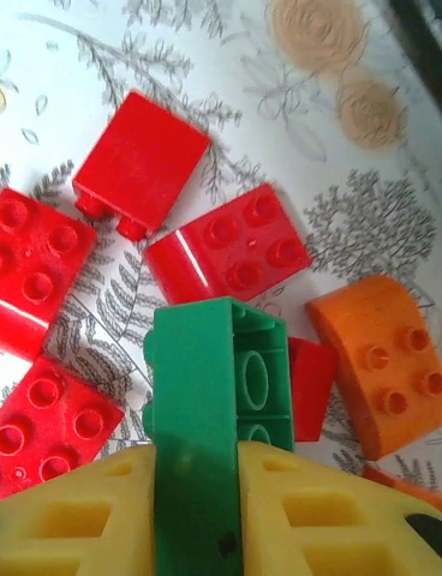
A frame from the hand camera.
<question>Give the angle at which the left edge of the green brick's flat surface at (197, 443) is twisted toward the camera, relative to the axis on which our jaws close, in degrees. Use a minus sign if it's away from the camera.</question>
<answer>-22</answer>
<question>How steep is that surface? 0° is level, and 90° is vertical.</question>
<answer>36 degrees</answer>
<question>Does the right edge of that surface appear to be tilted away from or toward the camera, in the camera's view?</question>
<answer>toward</answer>
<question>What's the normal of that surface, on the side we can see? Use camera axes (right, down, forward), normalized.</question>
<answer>x=-0.33, y=-0.31, z=-0.89</answer>
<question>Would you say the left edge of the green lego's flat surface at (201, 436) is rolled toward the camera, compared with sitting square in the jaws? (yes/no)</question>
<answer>no</answer>
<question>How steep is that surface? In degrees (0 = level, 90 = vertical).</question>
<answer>36 degrees</answer>
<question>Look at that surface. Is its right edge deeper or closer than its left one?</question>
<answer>closer</answer>
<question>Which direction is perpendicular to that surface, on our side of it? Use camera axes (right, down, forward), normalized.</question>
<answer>x=-0.33, y=-0.31, z=-0.89</answer>
